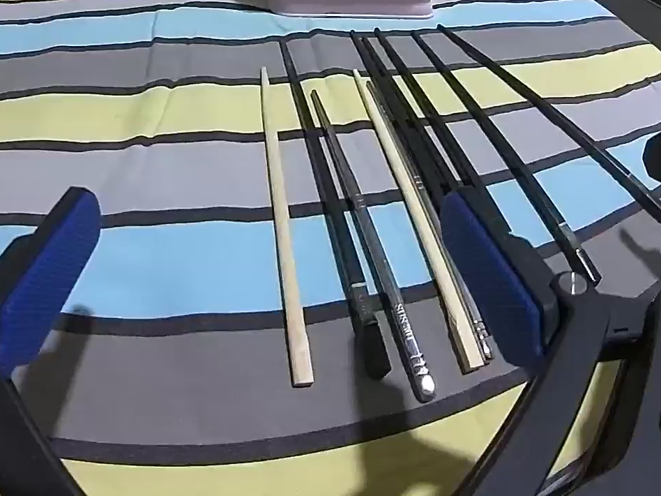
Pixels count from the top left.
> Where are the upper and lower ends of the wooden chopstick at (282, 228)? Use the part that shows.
(261, 67) and (303, 386)
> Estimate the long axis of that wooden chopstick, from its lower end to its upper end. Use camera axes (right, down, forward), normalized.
x=-0.18, y=-0.83, z=0.53
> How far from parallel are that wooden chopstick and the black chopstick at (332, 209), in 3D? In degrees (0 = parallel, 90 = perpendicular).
2 degrees
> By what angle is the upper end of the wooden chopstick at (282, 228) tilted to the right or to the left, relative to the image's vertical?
7 degrees left
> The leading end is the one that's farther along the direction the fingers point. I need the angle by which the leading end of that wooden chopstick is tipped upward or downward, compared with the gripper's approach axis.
17 degrees up
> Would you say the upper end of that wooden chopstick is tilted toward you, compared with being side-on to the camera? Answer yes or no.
No
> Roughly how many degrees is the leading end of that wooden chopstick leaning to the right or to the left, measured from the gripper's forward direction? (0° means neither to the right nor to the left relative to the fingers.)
4 degrees left
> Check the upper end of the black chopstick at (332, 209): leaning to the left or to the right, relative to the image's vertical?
Left
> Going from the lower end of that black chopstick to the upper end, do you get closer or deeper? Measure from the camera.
Deeper
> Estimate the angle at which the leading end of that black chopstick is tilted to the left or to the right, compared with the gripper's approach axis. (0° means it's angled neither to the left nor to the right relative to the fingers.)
7 degrees left
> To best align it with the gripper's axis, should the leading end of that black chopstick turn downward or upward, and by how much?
Turn it 18 degrees down
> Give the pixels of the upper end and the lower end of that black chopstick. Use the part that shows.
(281, 38) and (379, 378)
